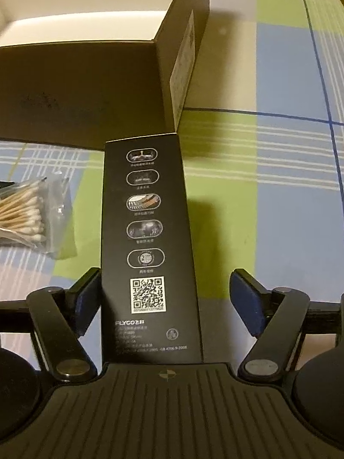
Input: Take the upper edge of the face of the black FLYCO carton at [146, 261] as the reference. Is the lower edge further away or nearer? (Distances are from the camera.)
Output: Nearer.
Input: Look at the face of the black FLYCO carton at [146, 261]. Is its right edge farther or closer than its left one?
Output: Closer.
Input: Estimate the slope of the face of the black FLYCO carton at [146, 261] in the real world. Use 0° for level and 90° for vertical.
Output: 4°.
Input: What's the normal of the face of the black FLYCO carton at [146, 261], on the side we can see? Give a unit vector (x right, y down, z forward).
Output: [-0.10, -0.45, -0.89]
